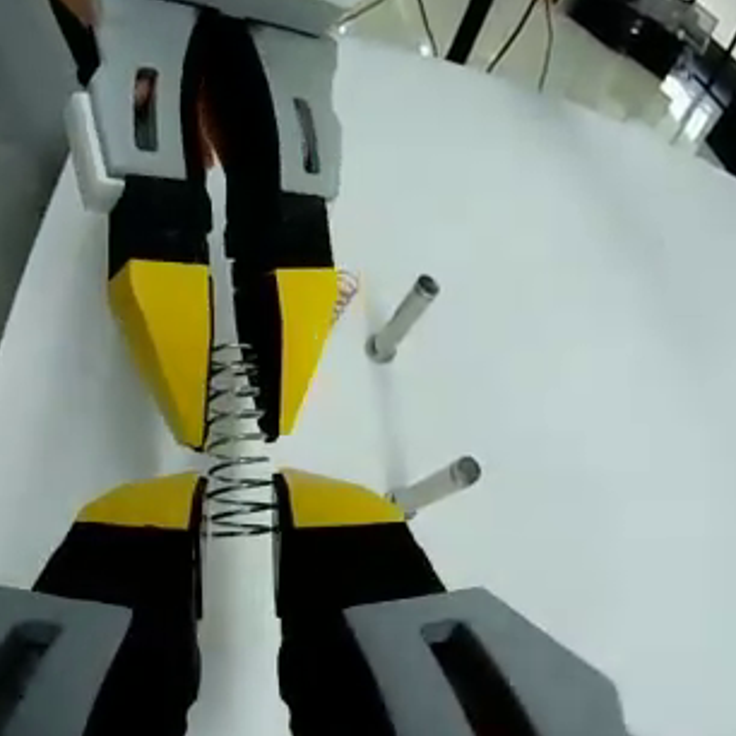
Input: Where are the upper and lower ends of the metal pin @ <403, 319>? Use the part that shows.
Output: <433, 278> and <372, 358>
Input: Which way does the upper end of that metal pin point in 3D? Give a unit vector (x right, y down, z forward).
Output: [0.35, -0.44, -0.83]
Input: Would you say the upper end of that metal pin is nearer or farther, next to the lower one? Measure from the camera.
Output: Nearer.
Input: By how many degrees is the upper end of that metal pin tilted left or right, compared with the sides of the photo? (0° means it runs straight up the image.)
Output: 37 deg right.
